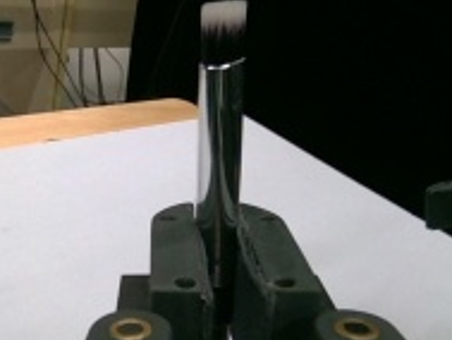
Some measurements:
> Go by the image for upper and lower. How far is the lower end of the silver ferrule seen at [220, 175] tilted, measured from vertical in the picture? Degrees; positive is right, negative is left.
-1
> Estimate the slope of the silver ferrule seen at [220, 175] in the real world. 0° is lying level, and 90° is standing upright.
70 degrees
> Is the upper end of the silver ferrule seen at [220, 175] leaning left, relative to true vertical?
yep
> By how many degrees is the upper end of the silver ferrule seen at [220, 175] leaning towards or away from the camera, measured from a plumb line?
12 degrees away
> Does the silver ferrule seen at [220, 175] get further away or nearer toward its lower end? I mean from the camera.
further away
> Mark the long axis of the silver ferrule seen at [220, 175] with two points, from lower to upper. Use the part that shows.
[218, 286] and [221, 61]
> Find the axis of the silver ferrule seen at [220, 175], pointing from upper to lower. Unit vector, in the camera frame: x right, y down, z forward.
x=-0.01, y=0.98, z=0.22
